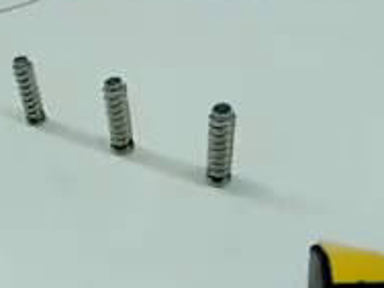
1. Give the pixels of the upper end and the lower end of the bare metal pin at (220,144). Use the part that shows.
(223,103) and (216,185)
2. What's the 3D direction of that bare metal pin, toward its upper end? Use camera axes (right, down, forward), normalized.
(0.01, -0.73, -0.68)
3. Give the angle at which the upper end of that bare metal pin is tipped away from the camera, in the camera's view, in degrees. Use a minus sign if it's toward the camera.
-43
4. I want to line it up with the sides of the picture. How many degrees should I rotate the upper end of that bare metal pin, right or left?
turn it left by 5 degrees
